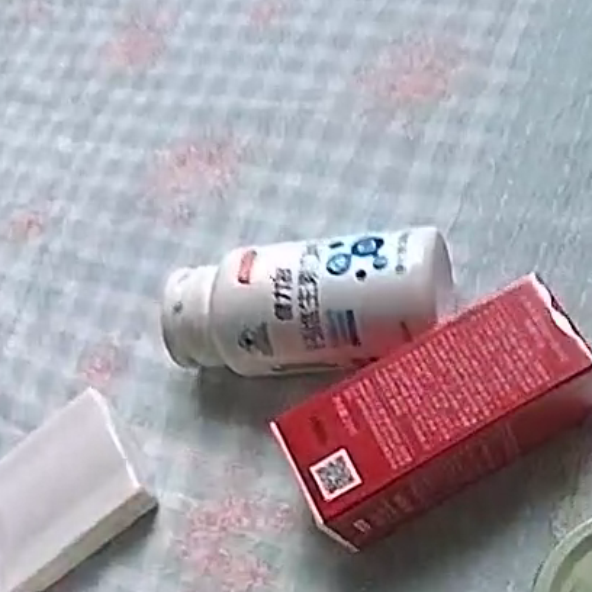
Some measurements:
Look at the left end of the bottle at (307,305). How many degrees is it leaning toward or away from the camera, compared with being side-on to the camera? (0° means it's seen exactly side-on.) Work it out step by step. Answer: Ends: left (161,333); right (453,281)
Axis, right to left (right, down, forward): (-0.92, 0.16, 0.36)
Result: 21° away from the camera
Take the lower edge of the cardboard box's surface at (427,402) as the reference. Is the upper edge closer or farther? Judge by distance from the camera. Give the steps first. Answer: Normal (right, down, forward): (-0.33, -0.45, -0.83)
Result: farther
